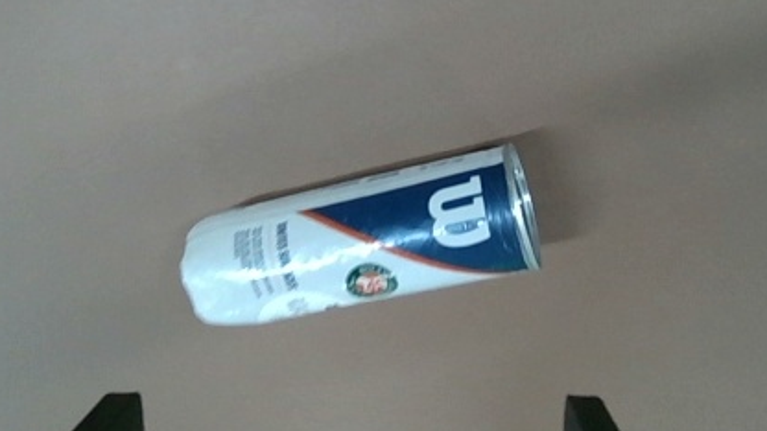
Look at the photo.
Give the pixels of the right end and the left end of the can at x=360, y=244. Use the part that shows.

x=531, y=201 and x=183, y=287

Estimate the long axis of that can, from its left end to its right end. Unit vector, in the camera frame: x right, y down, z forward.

[0.93, -0.24, -0.29]

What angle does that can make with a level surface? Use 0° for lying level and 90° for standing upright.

1 deg

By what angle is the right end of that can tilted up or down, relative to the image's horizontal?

up by 14 deg

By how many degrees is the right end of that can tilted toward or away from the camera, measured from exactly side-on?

toward by 20 deg

